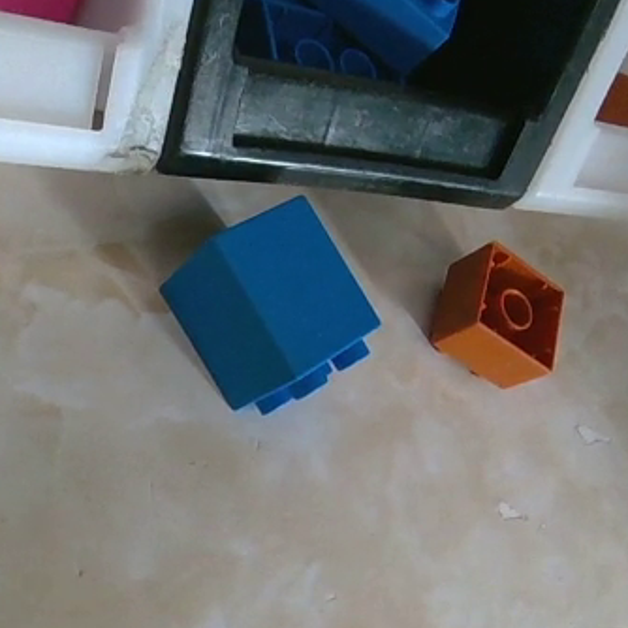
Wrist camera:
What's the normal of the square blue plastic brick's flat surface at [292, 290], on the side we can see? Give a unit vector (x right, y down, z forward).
(0.53, -0.34, -0.77)
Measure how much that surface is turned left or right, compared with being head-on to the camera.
33° right
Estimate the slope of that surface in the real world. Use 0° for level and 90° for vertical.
2°
